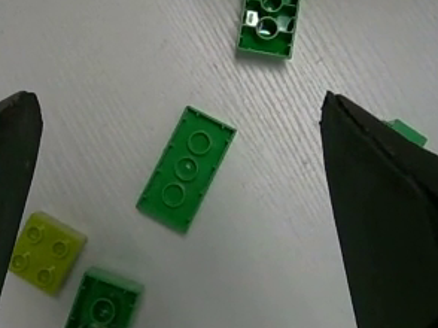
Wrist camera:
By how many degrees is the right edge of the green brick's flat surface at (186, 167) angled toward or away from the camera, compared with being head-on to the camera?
toward the camera by 6°
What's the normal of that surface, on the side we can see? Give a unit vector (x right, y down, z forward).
[-0.06, -0.03, -1.00]
